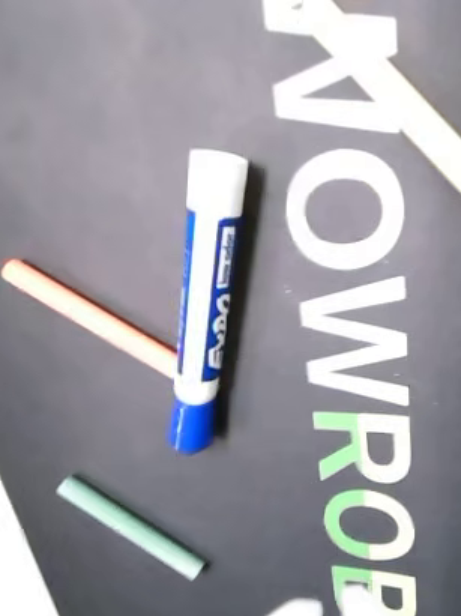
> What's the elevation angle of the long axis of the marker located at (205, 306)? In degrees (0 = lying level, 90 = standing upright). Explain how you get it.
Ends: upper (221, 151); lower (188, 453)
Axis, lower to upper (right, down, forward): x=0.13, y=-0.91, z=-0.40
Up: x=-0.38, y=0.32, z=-0.87
Result: 1 deg
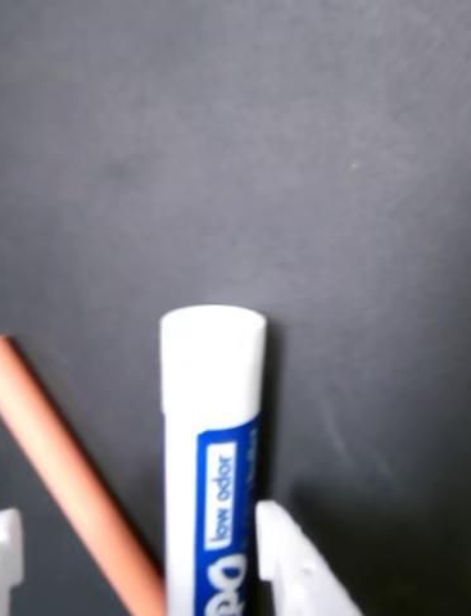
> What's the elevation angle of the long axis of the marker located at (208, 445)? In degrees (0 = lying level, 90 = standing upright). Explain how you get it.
Ends: lower (211, 615); upper (206, 305)
Axis, upper to lower (right, down, forward): x=0.00, y=0.97, z=0.23
Up: x=-0.33, y=0.21, z=-0.92
Result: 0 deg
